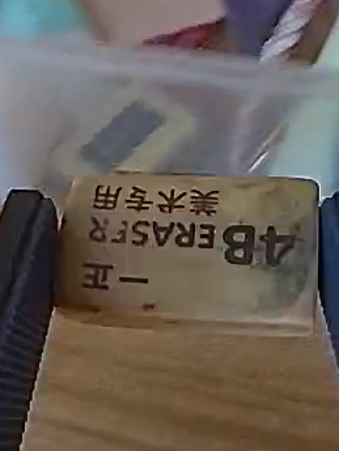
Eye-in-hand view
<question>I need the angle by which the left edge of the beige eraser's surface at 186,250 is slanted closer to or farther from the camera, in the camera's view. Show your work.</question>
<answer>Normal (right, down, forward): [-0.09, -0.30, -0.95]
Result: Farther from the camera by 4 degrees.</answer>
